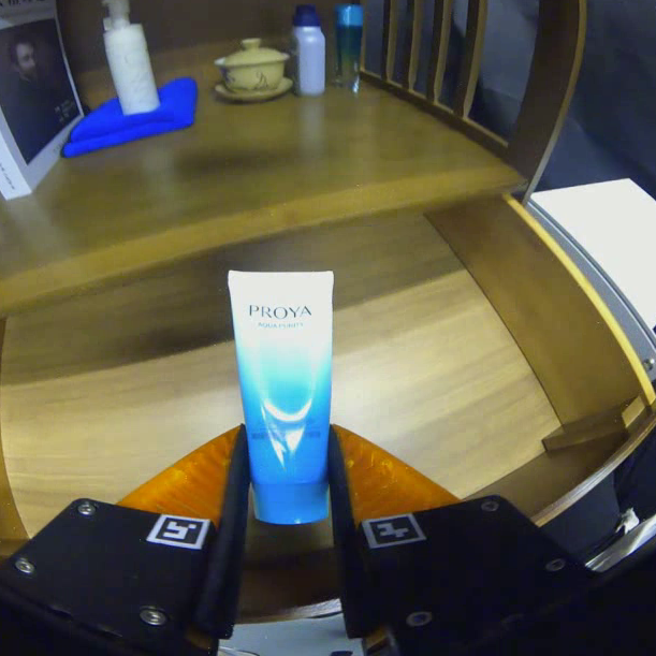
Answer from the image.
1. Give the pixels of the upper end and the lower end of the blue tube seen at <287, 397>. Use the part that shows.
<279, 268> and <295, 523>
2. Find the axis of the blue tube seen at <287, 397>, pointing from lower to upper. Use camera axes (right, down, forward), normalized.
(-0.04, -0.99, -0.13)
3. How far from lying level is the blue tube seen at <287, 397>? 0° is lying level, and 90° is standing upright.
34 degrees
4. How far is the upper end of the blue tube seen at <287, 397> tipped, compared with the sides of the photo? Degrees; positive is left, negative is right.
4
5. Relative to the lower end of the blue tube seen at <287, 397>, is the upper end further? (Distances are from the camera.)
Nope
